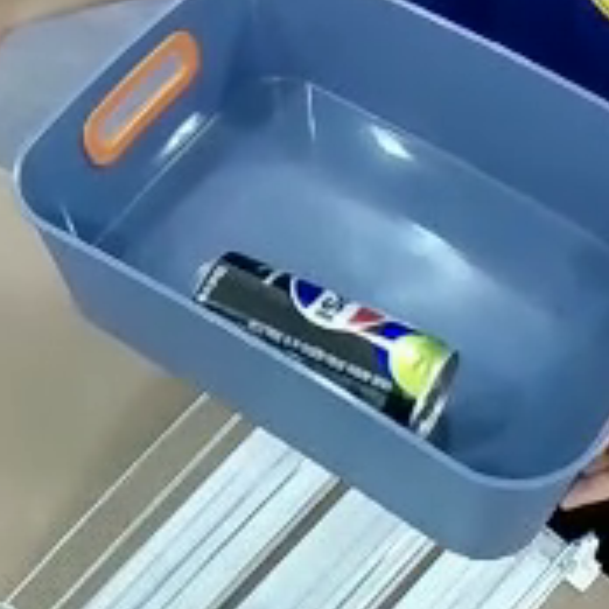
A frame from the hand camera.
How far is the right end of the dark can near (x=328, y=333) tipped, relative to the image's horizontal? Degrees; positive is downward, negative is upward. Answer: 28
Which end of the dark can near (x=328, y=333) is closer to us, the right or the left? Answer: right
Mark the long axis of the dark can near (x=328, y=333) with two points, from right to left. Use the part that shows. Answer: (x=450, y=399) and (x=205, y=269)
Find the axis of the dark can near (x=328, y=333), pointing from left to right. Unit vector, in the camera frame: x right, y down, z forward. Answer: (0.83, 0.44, -0.34)
